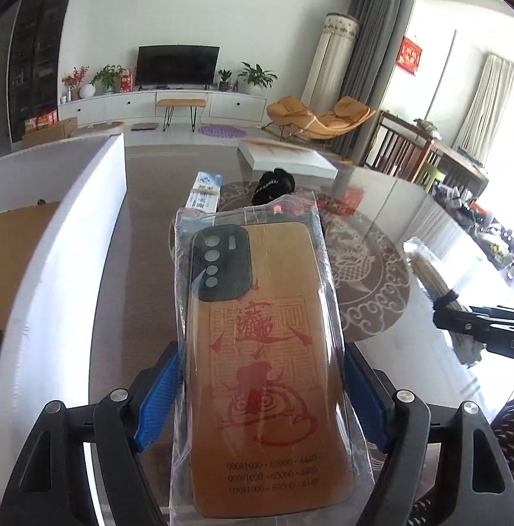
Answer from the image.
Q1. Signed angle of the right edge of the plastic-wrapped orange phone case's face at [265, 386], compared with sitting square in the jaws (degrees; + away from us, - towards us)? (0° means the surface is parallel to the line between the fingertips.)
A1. -1

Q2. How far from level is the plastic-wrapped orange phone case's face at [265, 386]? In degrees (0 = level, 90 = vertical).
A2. 16 degrees

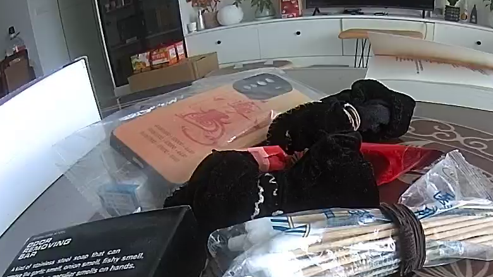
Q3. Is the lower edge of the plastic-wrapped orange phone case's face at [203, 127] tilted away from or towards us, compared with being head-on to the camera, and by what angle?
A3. towards us by 56 degrees

